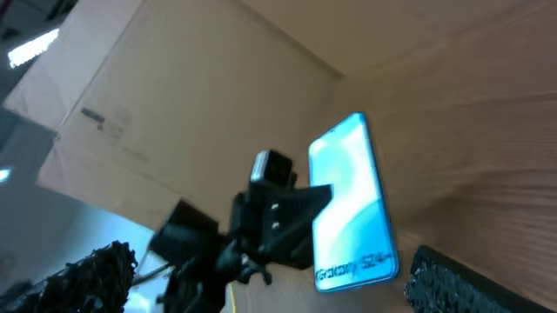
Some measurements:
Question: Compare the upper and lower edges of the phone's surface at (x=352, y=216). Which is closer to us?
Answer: lower

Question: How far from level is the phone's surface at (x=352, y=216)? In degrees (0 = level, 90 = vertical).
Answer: 16°

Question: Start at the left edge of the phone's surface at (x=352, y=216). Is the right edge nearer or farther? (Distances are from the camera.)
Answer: nearer

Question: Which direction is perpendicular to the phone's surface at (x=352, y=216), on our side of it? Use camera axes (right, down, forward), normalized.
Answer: (-0.77, -0.37, -0.52)

